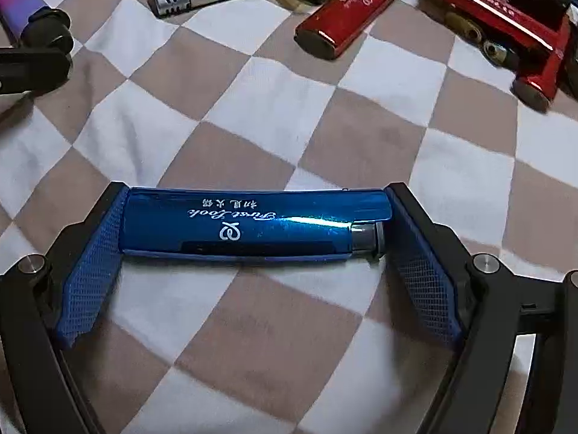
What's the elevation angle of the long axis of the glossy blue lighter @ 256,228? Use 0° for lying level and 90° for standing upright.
2°
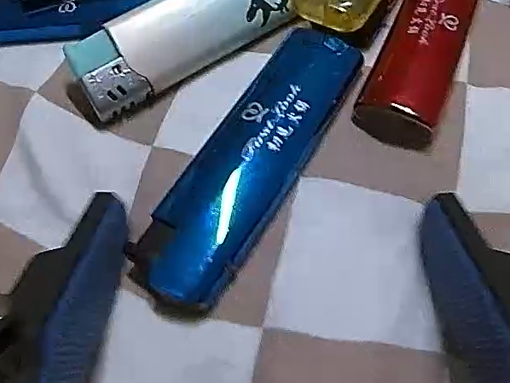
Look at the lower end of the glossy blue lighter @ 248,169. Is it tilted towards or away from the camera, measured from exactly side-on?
Towards
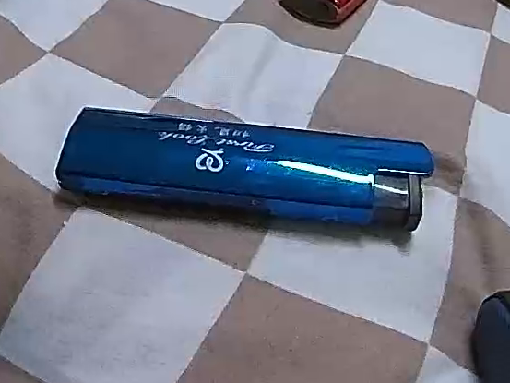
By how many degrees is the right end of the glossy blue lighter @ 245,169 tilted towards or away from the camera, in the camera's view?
Towards by 4°
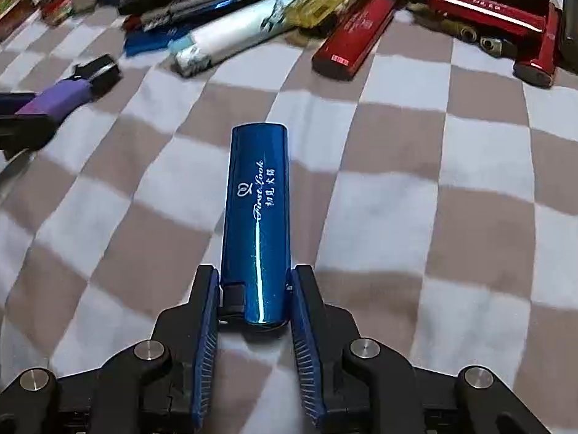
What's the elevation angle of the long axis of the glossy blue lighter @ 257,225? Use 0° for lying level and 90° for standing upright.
0°
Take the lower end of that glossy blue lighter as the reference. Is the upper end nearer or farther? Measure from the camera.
Farther
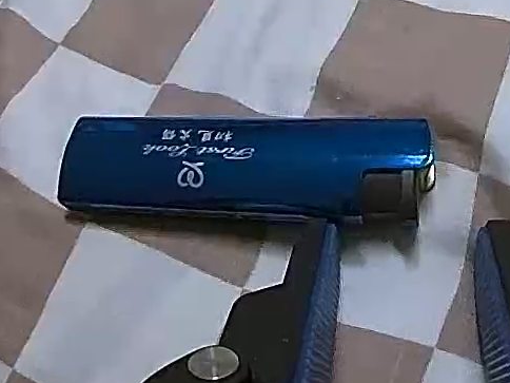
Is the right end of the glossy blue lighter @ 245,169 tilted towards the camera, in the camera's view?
Yes
